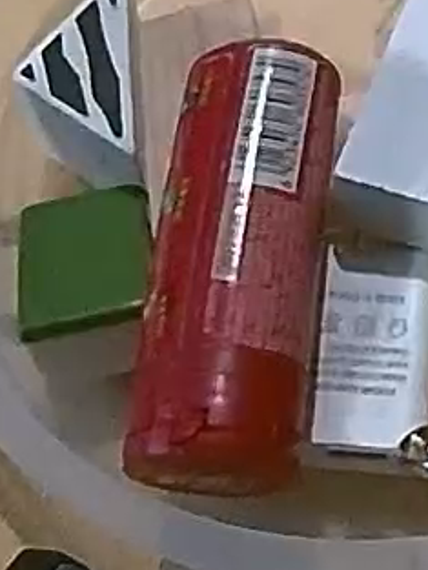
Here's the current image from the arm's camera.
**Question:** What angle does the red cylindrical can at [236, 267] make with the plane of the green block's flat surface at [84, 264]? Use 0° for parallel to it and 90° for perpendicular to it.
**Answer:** 20 degrees

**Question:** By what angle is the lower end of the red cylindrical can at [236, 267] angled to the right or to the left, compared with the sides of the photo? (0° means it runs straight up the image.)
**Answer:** 7 degrees left

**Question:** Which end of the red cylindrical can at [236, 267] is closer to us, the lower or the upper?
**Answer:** Lower

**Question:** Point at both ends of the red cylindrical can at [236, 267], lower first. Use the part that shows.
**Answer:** [211, 497] and [270, 38]

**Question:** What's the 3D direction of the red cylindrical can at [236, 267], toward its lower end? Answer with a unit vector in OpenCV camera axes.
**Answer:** x=-0.13, y=0.91, z=-0.39

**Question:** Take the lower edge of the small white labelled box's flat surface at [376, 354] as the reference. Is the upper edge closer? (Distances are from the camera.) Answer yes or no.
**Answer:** No

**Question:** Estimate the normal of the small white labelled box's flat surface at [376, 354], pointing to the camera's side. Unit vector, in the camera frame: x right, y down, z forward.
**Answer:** x=-0.20, y=-0.40, z=-0.89

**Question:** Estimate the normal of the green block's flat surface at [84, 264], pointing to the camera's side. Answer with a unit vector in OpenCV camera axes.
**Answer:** x=-0.15, y=-0.69, z=-0.70

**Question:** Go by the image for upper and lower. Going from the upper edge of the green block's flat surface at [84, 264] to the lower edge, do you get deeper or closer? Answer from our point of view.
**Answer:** Closer

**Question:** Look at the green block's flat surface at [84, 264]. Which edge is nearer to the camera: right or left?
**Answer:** Right

